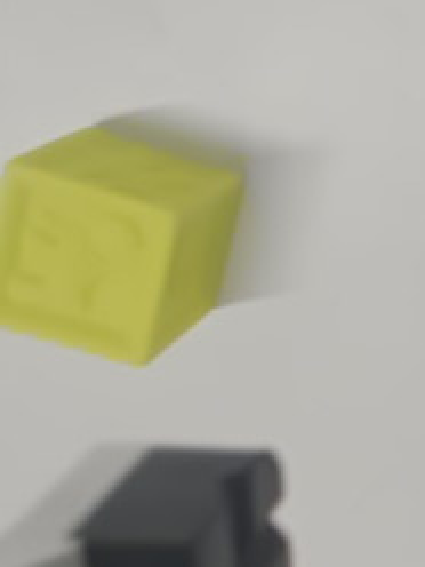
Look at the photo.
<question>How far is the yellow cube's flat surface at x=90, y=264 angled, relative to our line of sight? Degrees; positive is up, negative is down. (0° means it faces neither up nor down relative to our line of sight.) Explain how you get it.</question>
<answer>Normal (right, down, forward): x=-0.44, y=0.23, z=-0.87
Result: -14</answer>
